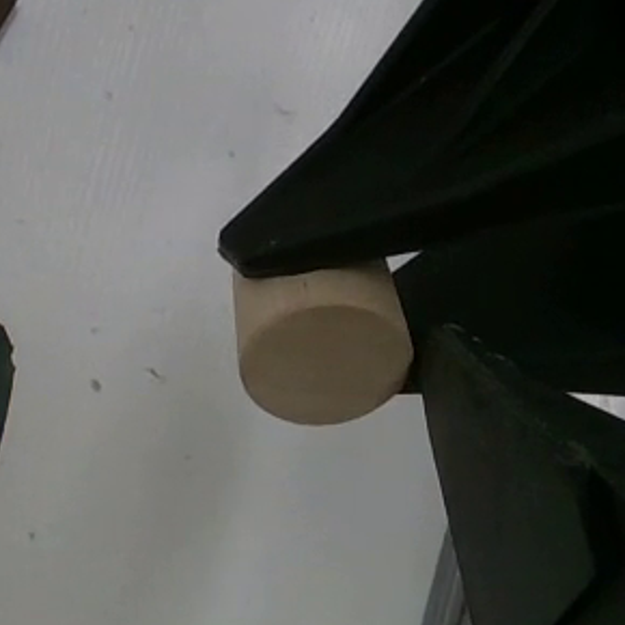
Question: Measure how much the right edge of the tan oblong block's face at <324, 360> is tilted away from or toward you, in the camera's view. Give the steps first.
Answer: Normal (right, down, forward): [0.09, 0.64, -0.76]
Result: away by 8 degrees

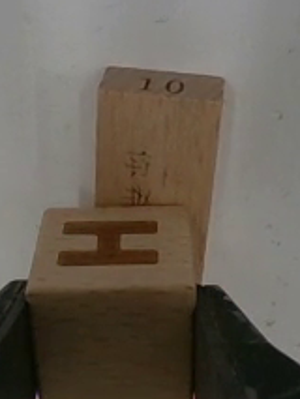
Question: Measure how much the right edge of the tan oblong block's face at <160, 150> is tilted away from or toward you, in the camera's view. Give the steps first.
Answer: Normal (right, down, forward): [-0.13, 0.47, -0.88]
Result: toward by 7 degrees

